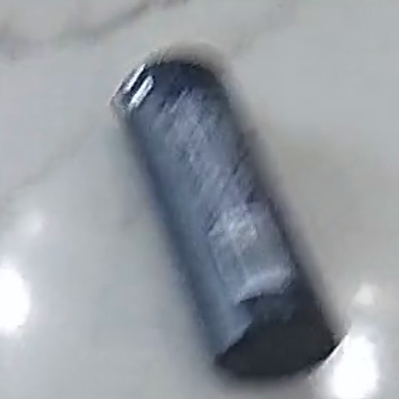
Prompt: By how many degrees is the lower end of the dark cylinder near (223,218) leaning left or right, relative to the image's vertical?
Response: right by 21°

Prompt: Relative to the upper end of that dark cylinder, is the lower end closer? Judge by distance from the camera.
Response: yes

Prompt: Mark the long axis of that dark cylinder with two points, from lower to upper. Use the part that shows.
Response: (285,382) and (160,54)

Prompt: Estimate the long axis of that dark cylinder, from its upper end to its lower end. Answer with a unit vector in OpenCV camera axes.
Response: (0.26, 0.70, -0.67)

